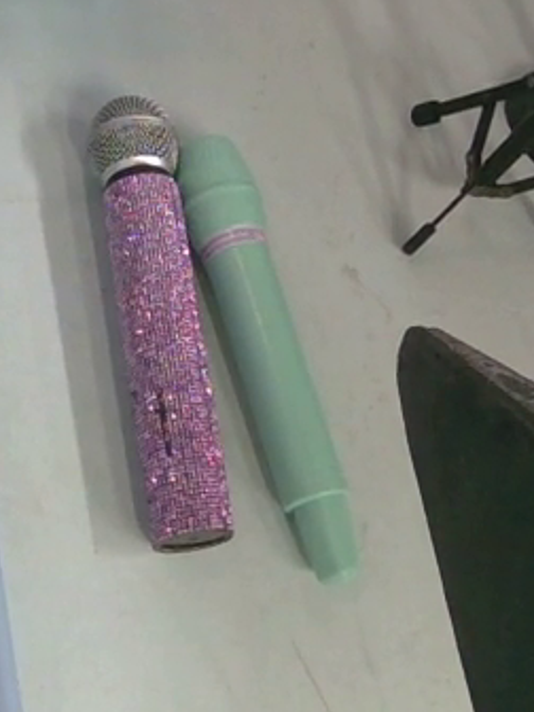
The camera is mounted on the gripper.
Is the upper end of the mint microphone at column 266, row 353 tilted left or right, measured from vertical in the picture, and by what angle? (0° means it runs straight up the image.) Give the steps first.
Ends: upper column 196, row 140; lower column 341, row 582
Result: left by 18 deg
